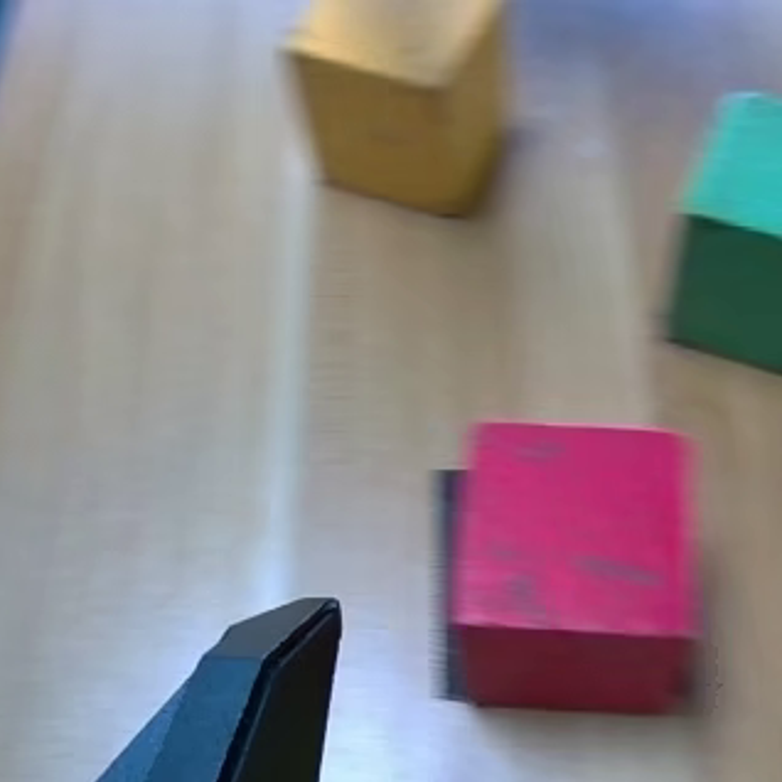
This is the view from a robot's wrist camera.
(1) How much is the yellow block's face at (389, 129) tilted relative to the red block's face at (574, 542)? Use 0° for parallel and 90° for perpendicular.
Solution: 89 degrees.
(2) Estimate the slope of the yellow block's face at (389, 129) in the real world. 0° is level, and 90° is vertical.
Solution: 88 degrees.
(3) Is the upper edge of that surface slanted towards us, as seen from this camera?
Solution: Yes.
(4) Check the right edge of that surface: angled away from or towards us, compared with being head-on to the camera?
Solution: Towards.
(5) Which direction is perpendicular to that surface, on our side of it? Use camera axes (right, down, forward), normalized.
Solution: [-0.40, 0.77, -0.49]
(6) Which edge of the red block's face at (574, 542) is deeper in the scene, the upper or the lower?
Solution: Upper.
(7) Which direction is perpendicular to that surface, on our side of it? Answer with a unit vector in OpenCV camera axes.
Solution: [-0.12, -0.60, -0.79]
